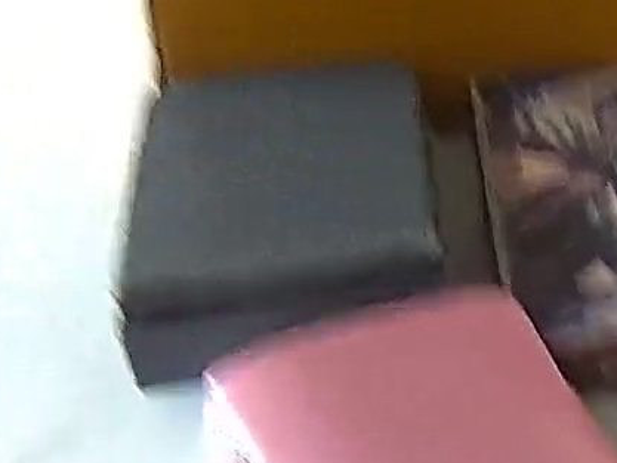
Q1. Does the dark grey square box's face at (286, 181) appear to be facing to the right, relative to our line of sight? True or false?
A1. false

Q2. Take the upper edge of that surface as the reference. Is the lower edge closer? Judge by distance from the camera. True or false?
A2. true

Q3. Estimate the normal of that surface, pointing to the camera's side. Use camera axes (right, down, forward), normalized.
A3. (-0.14, -0.66, -0.74)

